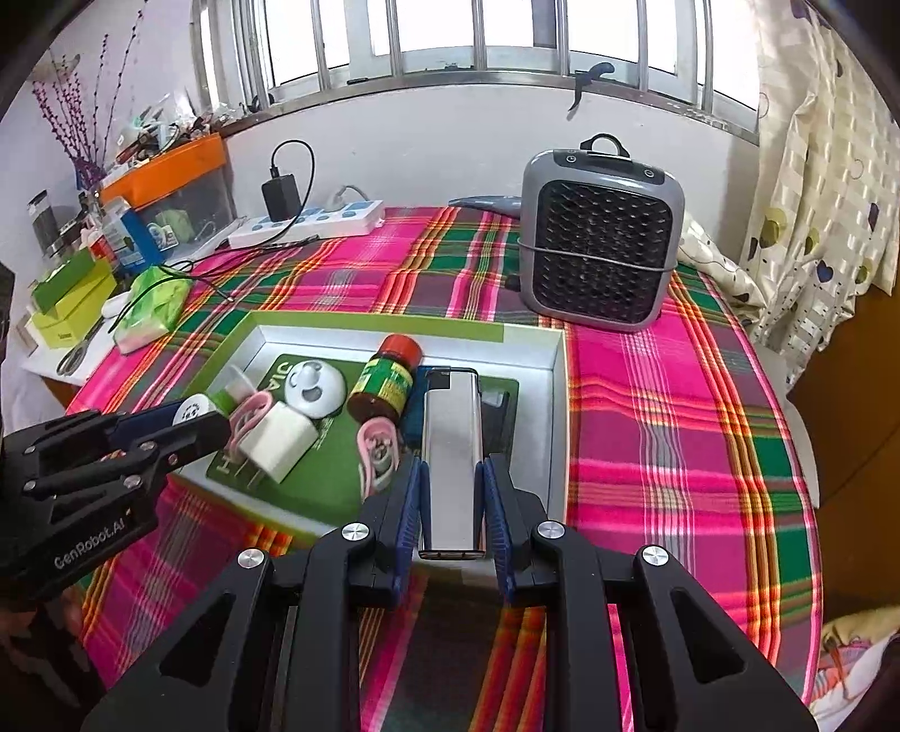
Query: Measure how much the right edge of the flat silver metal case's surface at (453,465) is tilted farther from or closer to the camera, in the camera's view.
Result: 2° closer to the camera
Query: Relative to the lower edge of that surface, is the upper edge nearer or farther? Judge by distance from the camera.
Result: farther
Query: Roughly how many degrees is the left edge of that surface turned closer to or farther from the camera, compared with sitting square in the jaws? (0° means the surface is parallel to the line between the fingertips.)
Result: 3° farther from the camera
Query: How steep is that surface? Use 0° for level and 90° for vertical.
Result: 11°
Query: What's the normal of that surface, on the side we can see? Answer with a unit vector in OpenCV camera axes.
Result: [-0.04, -0.57, -0.82]
